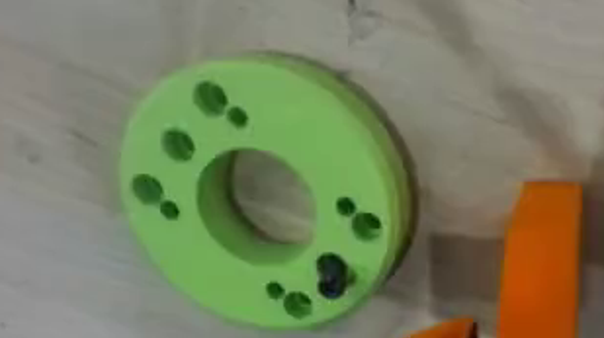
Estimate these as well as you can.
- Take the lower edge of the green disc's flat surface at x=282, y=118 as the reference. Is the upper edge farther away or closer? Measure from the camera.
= closer
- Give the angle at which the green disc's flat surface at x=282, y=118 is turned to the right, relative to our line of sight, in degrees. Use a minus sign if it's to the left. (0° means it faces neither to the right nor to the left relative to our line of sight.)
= -22
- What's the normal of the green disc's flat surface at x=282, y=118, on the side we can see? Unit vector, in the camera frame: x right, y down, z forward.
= [-0.34, 0.27, -0.90]
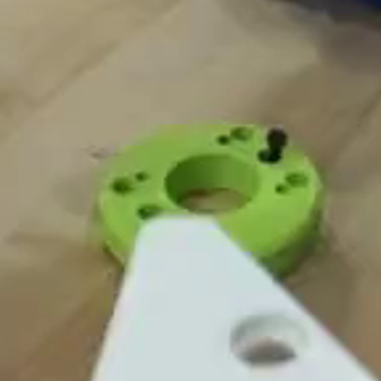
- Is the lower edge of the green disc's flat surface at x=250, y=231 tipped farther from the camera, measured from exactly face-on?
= no
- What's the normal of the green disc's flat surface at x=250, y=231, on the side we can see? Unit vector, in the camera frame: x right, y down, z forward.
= [-0.06, -0.76, -0.65]
